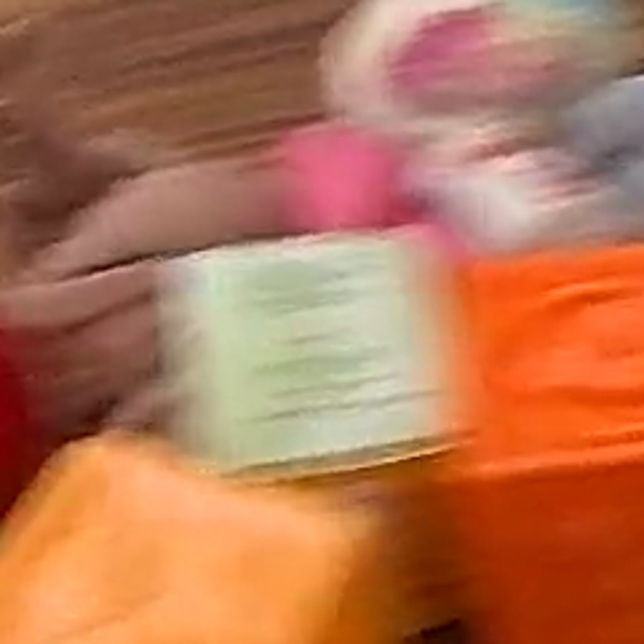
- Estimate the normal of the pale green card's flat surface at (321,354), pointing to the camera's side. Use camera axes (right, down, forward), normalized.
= [0.00, -0.73, -0.68]
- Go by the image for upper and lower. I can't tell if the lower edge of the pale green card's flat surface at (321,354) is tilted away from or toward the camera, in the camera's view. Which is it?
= toward the camera
